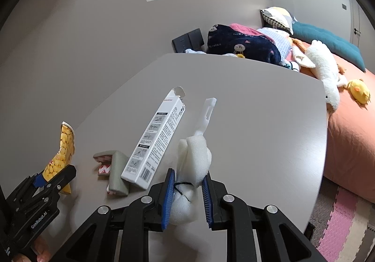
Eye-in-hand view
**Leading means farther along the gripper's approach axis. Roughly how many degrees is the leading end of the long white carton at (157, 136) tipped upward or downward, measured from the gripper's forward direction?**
43 degrees up

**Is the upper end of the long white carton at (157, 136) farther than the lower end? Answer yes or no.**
yes

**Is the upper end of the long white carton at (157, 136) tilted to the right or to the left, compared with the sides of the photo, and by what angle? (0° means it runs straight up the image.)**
27 degrees right

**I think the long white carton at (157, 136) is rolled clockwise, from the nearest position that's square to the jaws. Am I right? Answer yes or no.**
yes

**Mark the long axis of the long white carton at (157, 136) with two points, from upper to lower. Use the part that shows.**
(183, 88) and (133, 184)

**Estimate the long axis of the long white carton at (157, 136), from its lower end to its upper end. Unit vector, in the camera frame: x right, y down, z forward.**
[0.32, -0.78, 0.54]

